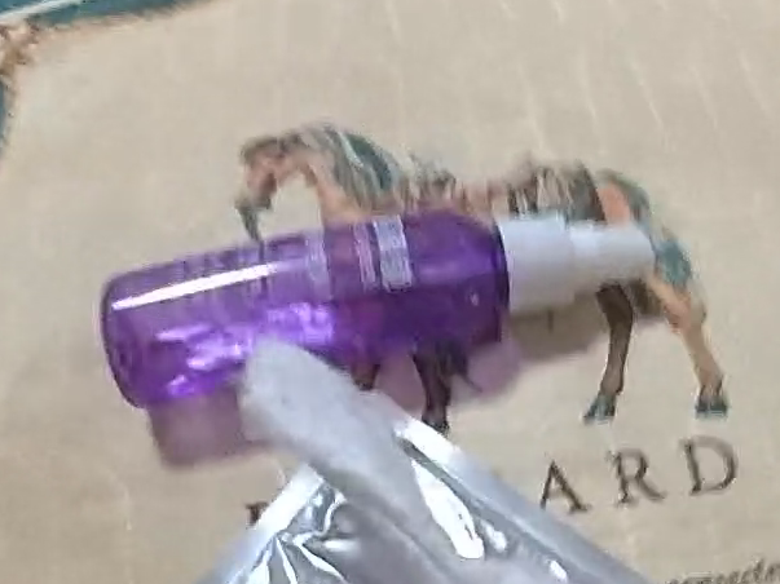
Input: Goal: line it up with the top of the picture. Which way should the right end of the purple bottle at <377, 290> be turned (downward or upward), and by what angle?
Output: turn it downward by 9°
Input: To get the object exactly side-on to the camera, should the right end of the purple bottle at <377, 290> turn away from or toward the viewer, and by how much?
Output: turn it toward the viewer by 8°
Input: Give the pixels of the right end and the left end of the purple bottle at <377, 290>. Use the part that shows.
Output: <654, 254> and <104, 345>
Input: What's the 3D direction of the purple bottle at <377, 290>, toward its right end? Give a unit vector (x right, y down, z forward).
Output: (0.98, -0.16, 0.13)
